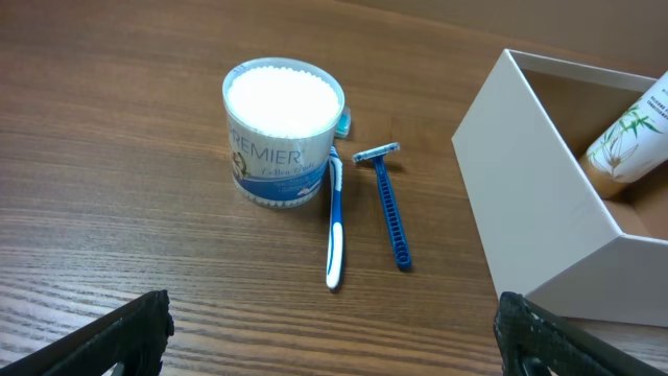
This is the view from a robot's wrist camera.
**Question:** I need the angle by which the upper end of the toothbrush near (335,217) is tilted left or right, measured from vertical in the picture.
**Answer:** Right by 1 degree.

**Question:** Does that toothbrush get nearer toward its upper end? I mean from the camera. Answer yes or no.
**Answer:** No.

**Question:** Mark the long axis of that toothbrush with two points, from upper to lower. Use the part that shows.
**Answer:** (336,146) and (335,290)

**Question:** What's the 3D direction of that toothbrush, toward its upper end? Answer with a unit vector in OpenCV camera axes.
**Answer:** x=0.01, y=-0.79, z=0.61

